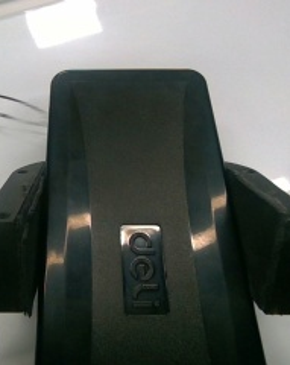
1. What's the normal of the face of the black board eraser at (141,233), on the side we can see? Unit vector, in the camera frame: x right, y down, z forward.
[0.13, -0.43, -0.89]
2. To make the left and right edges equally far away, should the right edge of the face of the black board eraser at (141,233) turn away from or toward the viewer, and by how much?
Turn it toward the viewer by 8 degrees.
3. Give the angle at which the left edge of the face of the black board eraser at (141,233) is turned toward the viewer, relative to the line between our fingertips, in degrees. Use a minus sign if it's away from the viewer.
0
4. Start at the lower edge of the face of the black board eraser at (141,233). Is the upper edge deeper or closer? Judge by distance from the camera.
Deeper.
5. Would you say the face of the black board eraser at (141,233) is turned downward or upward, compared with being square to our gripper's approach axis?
Up.
